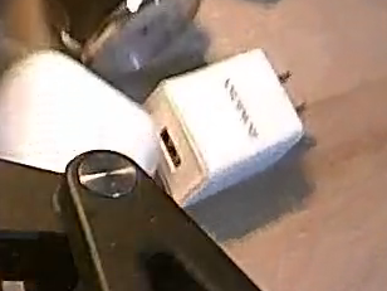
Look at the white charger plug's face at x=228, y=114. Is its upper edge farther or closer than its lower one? farther
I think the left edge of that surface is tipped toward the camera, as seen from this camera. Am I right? yes
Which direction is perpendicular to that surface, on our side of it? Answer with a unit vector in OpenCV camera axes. (0.47, -0.45, -0.76)
